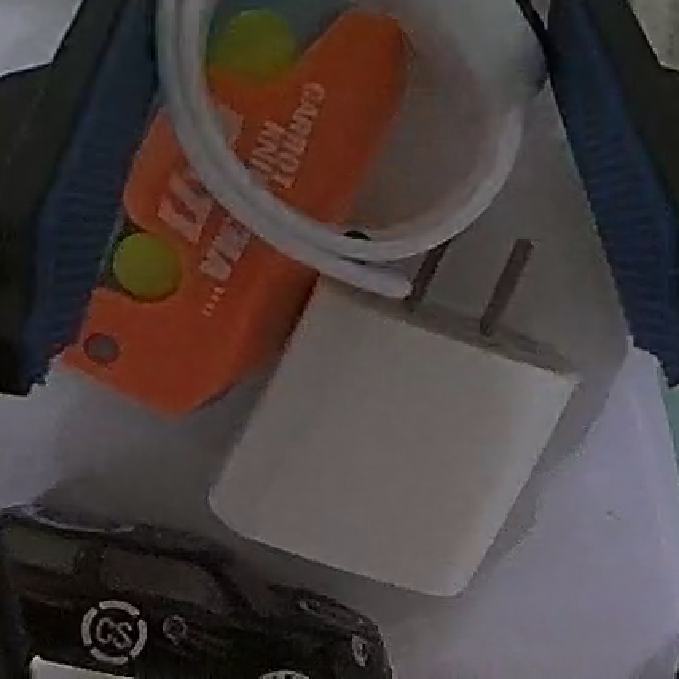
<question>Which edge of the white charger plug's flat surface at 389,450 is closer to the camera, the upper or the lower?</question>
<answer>The upper edge.</answer>
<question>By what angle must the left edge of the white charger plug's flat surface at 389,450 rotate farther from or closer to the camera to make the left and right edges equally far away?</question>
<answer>Turn it farther from the camera by 3 degrees.</answer>
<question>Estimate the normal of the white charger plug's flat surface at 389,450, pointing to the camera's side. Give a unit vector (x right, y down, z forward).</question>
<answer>x=0.00, y=0.26, z=-0.96</answer>
